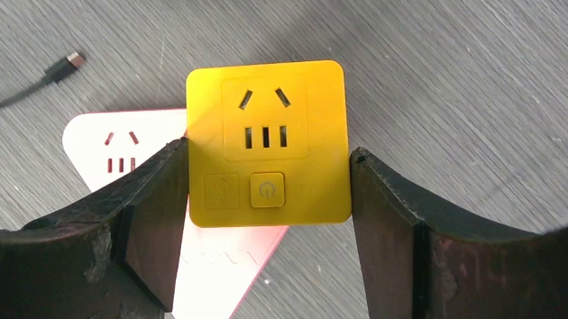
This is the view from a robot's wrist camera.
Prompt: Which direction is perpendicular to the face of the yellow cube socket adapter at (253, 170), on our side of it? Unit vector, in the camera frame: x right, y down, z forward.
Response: [-0.04, 0.01, -1.00]

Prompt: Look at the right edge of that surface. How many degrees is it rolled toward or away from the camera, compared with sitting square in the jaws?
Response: toward by 3°

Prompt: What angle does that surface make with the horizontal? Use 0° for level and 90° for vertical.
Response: 12°

